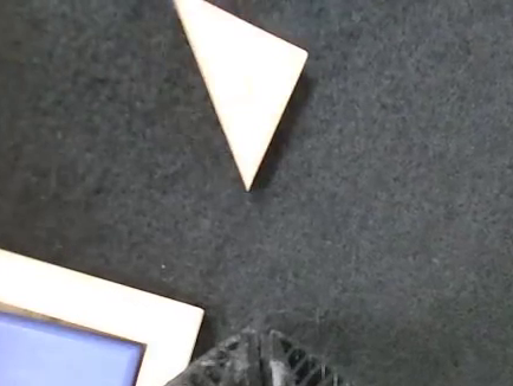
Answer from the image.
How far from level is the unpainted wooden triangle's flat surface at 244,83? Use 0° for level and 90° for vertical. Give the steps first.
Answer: Normal (right, down, forward): (0.00, -0.09, -1.00)
Up: (0.01, -0.13, -0.99)
Result: 2°
